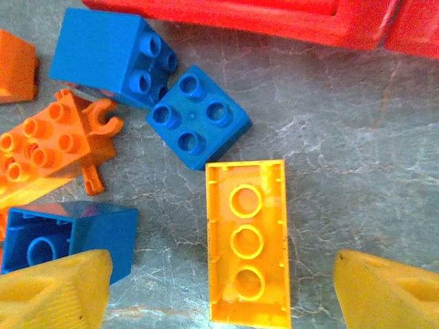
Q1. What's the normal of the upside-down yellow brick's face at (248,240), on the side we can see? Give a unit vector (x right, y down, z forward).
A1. (-0.31, -0.03, -0.95)

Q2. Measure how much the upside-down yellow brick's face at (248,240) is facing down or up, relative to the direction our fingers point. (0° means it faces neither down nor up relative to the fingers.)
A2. 28° up

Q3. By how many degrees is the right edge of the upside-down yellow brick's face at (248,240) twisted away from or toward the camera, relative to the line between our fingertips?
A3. 18° toward

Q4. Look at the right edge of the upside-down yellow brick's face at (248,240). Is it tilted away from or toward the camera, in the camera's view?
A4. toward

